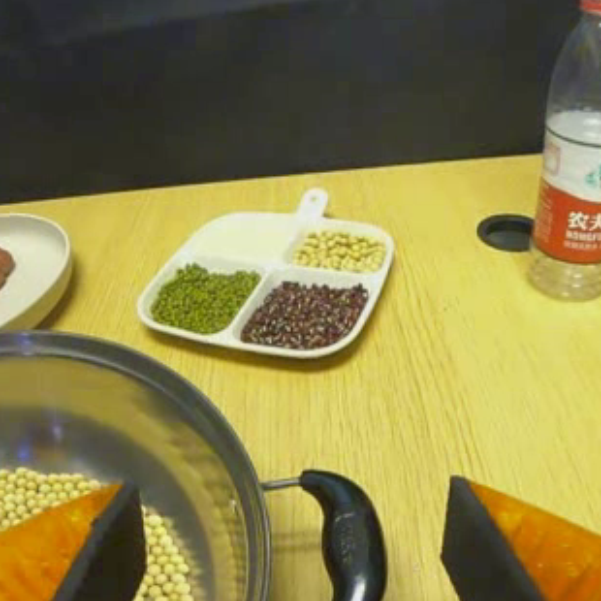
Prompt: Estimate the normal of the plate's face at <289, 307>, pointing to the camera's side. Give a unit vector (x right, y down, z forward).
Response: (-0.12, -0.75, -0.65)

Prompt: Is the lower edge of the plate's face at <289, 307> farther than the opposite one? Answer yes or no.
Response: No.

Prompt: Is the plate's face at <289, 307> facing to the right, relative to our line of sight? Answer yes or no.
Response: No.

